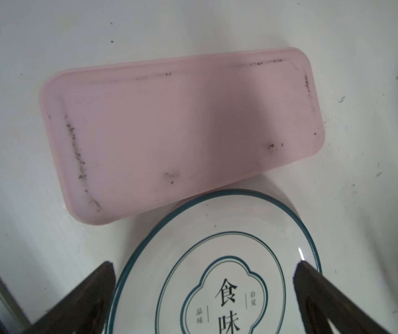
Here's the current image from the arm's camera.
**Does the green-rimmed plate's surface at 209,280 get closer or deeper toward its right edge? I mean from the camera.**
deeper

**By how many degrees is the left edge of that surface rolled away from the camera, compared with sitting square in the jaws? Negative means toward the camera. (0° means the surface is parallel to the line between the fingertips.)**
-18

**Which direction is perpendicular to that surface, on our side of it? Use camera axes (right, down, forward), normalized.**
x=0.31, y=-0.04, z=-0.95

